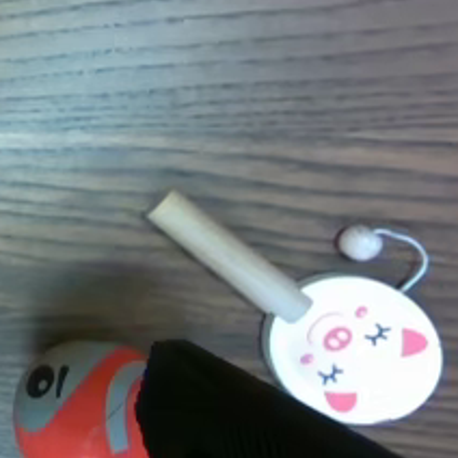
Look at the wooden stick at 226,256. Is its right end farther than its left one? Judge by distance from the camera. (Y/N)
Y

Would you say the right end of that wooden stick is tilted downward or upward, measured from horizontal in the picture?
downward

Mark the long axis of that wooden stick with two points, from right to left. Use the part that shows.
303,314 and 158,203

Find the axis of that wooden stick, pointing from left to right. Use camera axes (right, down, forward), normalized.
x=0.75, y=0.64, z=0.19

